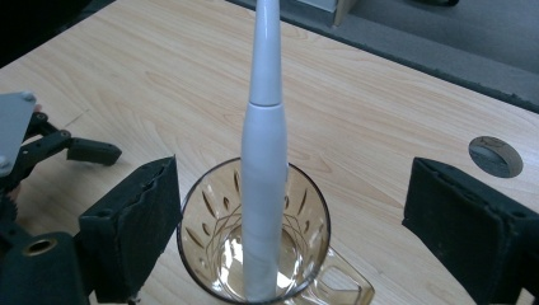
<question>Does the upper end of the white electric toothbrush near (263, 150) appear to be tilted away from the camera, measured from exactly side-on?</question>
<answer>No</answer>
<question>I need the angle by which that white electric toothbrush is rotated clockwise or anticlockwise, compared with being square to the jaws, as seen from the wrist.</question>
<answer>1 degree clockwise</answer>
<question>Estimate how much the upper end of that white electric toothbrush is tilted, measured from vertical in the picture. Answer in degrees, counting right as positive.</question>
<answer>2</answer>
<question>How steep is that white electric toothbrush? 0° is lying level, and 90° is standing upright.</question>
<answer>60 degrees</answer>
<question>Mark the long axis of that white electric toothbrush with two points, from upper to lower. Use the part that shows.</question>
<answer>(267, 0) and (259, 300)</answer>
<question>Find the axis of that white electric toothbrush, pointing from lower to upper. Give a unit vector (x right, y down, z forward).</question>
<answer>[0.03, -0.88, -0.47]</answer>
